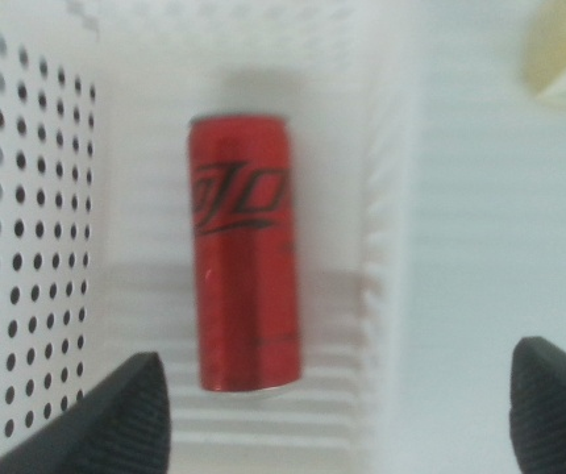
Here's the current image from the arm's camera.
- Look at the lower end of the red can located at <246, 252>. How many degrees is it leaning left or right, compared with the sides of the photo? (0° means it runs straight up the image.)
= Right by 3 degrees.
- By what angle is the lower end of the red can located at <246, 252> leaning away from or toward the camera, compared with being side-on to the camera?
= Away from the camera by 2 degrees.
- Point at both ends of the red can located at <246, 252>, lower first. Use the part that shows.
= <253, 390> and <239, 115>
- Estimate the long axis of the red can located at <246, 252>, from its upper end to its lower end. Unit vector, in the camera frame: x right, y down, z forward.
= (0.05, 1.00, 0.00)
